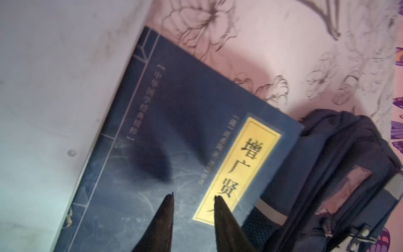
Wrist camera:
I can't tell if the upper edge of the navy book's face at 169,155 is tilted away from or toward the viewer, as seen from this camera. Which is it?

toward

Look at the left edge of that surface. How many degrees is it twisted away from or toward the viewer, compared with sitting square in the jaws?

toward by 9 degrees

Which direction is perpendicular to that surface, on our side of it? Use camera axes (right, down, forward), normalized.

(0.22, 0.25, -0.94)

